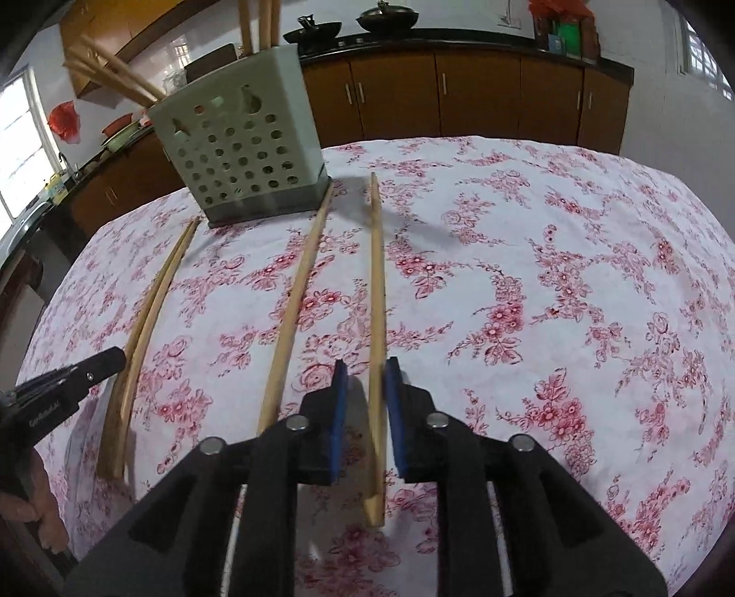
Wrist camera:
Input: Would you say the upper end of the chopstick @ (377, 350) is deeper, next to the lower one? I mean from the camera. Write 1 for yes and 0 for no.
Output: 1
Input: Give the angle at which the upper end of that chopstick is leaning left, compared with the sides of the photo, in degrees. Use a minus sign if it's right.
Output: 0
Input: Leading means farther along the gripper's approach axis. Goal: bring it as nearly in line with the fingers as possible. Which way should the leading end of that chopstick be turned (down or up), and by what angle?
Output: Turn it down by 37°.
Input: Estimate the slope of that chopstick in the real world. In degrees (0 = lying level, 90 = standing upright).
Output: 0°.
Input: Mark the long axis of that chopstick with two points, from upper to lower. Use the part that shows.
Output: (376, 171) and (376, 526)
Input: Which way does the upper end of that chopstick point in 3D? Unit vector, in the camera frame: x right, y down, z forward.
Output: [0.02, -0.78, 0.62]
